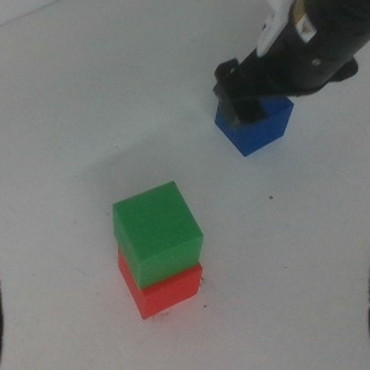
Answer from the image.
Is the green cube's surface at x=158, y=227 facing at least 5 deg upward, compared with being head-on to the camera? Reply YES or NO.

YES

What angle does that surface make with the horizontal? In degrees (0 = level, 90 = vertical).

3 deg

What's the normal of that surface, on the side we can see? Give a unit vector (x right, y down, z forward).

x=0.06, y=-0.47, z=-0.88

